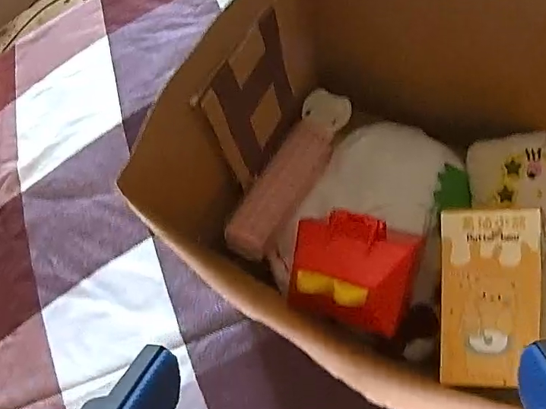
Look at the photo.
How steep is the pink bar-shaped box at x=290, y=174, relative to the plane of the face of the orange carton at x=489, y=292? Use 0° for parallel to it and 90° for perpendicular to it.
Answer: 36 degrees
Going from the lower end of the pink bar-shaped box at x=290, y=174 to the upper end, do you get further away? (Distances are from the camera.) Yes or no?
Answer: yes
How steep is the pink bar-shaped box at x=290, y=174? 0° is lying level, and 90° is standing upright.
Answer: 14 degrees
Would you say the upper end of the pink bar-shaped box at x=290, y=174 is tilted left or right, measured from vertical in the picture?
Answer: right
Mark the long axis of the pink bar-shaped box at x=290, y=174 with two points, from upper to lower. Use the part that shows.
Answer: x=340, y=94 and x=241, y=256
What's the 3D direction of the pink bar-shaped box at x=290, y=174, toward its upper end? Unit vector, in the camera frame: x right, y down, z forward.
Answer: (0.46, -0.77, 0.45)
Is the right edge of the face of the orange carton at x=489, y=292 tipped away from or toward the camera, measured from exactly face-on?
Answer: toward
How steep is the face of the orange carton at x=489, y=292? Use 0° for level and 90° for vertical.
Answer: 29 degrees
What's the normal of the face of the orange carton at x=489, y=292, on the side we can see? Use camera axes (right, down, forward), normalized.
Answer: (-0.58, -0.06, -0.81)
